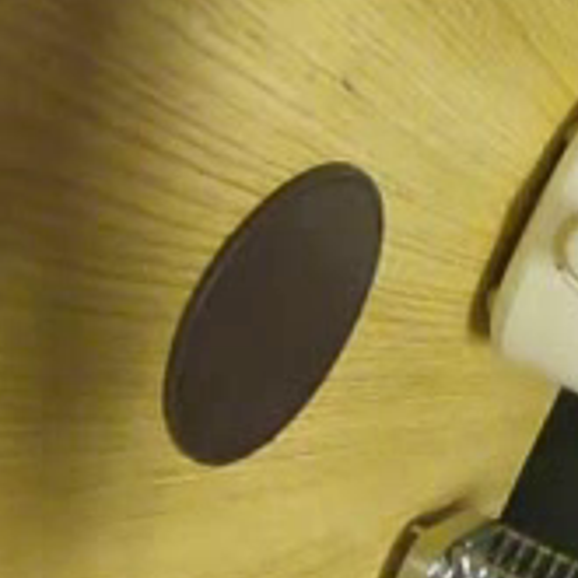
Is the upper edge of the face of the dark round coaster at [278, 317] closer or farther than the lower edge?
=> Closer
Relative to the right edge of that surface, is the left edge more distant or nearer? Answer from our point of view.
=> Nearer
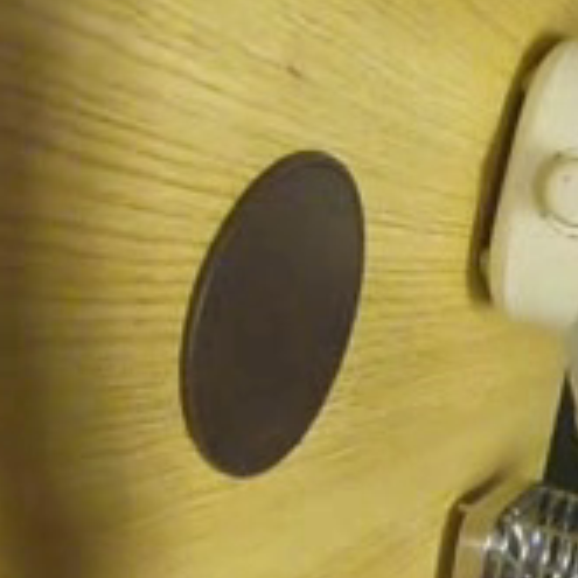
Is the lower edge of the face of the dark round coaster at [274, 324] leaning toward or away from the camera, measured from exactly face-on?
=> Away
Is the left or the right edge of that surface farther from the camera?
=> Right
